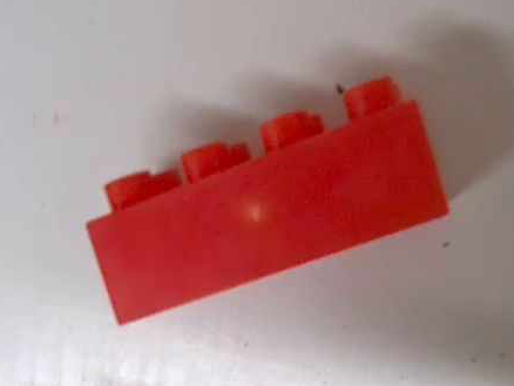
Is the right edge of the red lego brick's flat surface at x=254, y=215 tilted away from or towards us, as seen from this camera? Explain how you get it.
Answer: Normal (right, down, forward): x=-0.15, y=0.10, z=-0.98
Result: Towards
